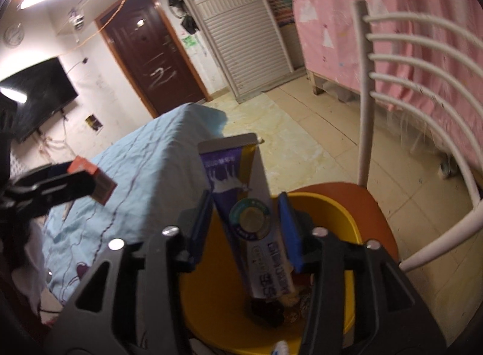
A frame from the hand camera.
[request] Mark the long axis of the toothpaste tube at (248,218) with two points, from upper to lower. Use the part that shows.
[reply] (224,135) and (273,298)
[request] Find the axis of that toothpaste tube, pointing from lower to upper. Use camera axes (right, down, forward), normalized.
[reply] (-0.28, -0.96, -0.01)
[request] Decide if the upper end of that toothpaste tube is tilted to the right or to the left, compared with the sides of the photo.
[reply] left
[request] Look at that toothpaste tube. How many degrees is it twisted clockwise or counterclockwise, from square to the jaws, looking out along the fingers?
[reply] 17° CCW
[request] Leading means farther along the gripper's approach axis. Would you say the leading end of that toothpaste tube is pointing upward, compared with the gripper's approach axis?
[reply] yes
